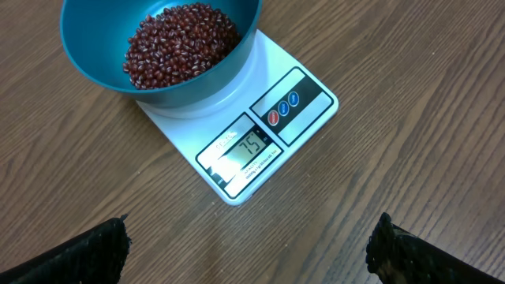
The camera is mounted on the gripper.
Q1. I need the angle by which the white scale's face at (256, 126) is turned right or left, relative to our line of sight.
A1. 0 degrees

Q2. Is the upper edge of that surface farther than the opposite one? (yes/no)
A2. yes

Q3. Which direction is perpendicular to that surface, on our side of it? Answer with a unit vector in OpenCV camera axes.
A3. x=-0.02, y=-0.23, z=-0.97

